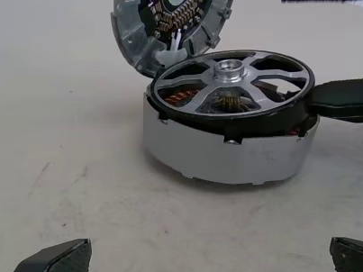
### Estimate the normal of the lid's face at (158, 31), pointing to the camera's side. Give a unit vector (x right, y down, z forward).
(0.57, 0.40, -0.72)

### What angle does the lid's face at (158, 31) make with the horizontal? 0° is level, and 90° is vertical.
90 deg

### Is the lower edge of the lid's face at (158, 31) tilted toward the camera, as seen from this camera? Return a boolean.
False

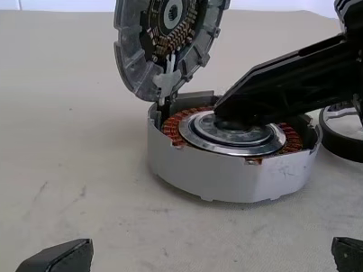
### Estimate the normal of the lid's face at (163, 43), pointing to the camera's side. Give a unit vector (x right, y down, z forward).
(0.72, 0.39, -0.58)

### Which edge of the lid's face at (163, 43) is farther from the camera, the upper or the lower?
Lower

